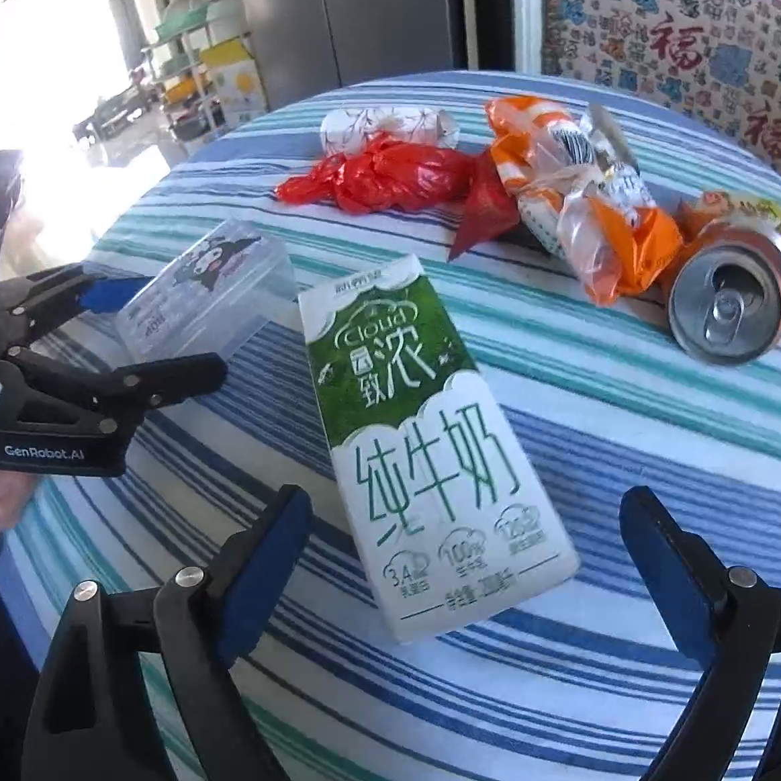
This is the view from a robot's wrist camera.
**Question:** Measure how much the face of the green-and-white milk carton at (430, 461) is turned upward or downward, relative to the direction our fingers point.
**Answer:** up by 45°

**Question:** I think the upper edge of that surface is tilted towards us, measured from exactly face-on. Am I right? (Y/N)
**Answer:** N

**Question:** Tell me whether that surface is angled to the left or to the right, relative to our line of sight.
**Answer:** left

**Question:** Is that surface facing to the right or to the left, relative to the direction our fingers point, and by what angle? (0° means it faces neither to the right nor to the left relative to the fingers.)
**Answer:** left by 7°

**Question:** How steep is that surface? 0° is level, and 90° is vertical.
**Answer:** 4°

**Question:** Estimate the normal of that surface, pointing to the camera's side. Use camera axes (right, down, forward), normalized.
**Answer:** x=-0.23, y=-0.47, z=-0.85

